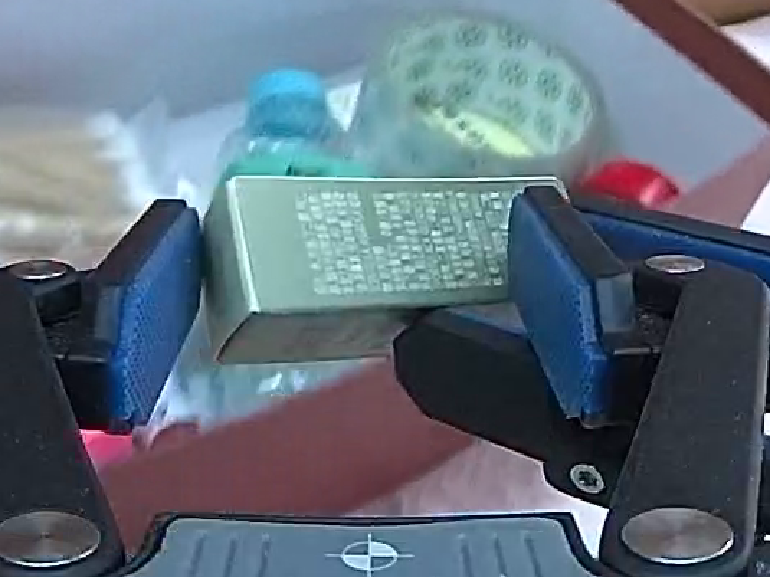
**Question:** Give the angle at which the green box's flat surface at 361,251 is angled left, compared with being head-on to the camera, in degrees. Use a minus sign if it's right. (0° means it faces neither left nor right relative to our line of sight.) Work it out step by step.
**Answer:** Normal (right, down, forward): x=0.31, y=-0.41, z=-0.86
Result: -19

